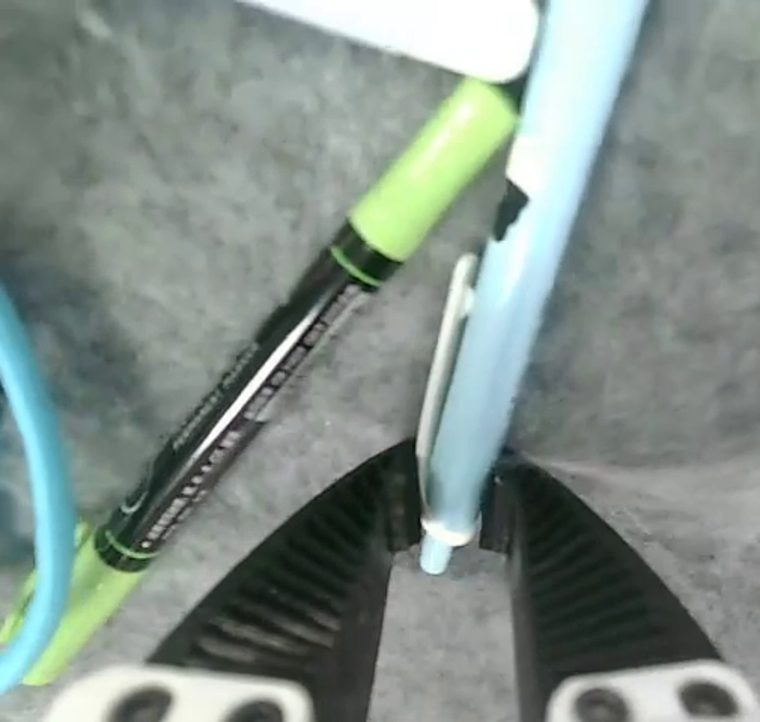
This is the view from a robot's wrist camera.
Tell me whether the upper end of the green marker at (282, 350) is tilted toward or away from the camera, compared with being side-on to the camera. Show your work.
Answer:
Ends: upper (504, 76); lower (18, 678)
Axis, lower to upper (right, down, forward): x=0.60, y=-0.69, z=-0.41
Result: Toward the camera.
